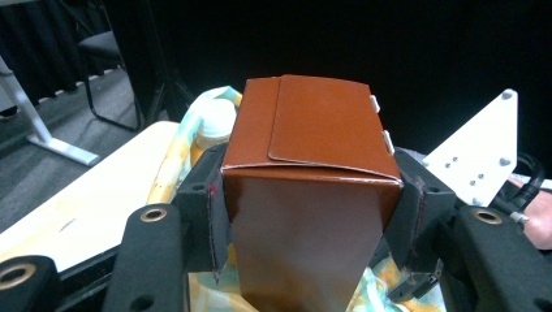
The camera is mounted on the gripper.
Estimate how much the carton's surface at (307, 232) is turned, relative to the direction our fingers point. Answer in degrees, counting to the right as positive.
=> -3
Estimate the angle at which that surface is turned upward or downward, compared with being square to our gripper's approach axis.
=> Downward by 18 degrees.
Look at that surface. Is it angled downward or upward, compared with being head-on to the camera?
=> Downward.
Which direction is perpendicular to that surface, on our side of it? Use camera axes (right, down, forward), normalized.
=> [-0.06, 0.59, -0.81]
